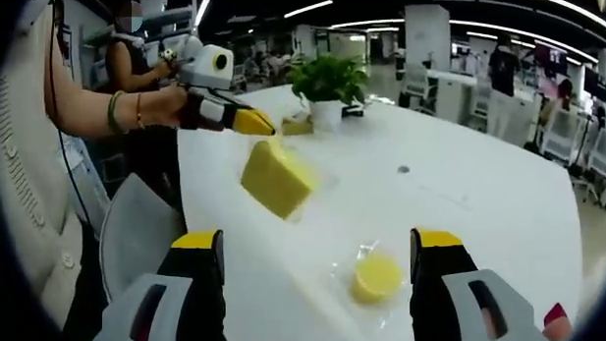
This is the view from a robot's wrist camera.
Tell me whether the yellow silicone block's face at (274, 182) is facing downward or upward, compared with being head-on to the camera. Down
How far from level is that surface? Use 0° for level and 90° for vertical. 73 degrees
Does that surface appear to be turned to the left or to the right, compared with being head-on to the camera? Left
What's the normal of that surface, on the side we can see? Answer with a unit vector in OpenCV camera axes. x=-0.40, y=0.26, z=-0.88
